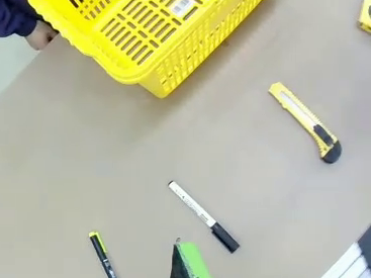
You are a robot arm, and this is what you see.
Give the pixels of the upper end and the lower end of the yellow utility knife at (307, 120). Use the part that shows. (273, 84) and (339, 157)
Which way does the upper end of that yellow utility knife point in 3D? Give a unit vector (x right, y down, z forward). [-0.64, -0.71, 0.29]
